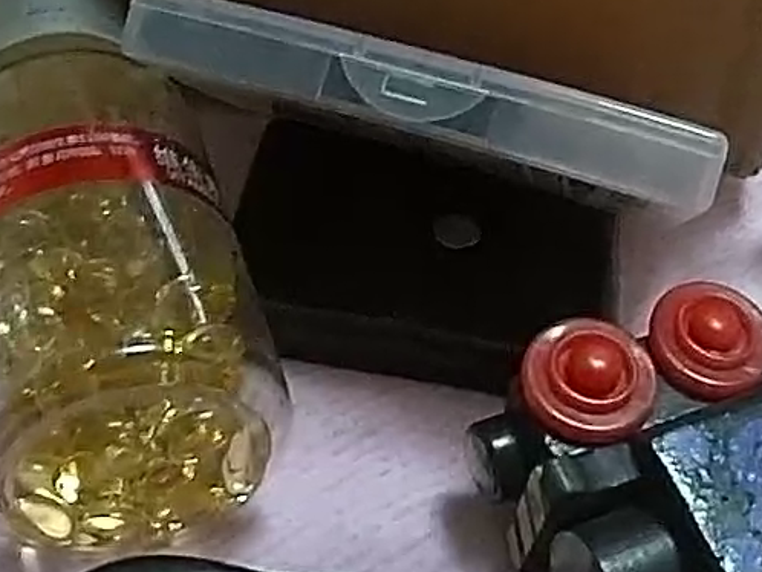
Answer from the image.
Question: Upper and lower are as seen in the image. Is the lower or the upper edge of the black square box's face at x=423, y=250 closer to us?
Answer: Lower

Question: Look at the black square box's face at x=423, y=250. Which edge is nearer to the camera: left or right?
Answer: Left

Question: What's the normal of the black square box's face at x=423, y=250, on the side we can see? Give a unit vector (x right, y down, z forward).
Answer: (0.08, -0.65, -0.75)

